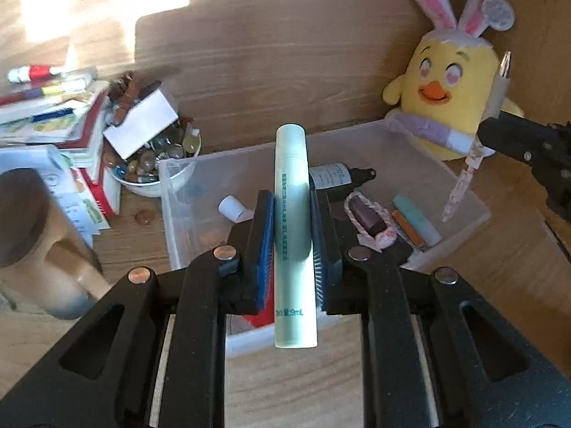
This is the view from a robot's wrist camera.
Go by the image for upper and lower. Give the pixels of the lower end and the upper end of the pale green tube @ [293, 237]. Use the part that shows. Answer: [295, 347] and [290, 124]
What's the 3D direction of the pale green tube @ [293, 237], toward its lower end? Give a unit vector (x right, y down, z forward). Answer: [0.01, 0.94, -0.34]
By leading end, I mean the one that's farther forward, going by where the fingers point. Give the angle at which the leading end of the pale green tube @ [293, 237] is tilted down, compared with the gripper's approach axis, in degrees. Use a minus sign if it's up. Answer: -37
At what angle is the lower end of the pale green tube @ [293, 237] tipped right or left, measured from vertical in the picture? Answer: 1 deg right
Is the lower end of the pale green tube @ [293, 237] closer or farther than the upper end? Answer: closer
